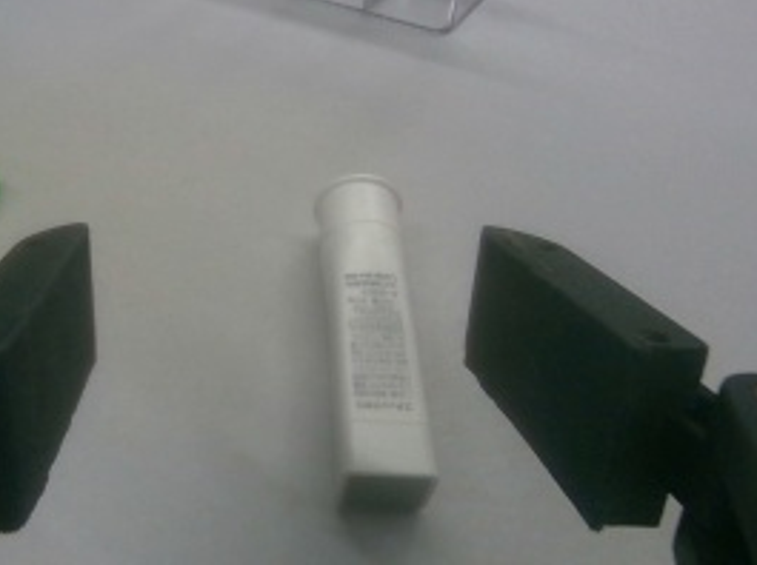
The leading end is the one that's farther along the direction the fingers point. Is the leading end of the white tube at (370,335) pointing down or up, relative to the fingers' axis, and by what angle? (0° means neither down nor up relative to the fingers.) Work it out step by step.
Ends: upper (350,176); lower (392,509)
Axis, lower to upper (right, down, forward): [-0.11, -0.79, 0.61]
Fingers: [-0.23, -0.38, 0.90]
Result: up by 30°
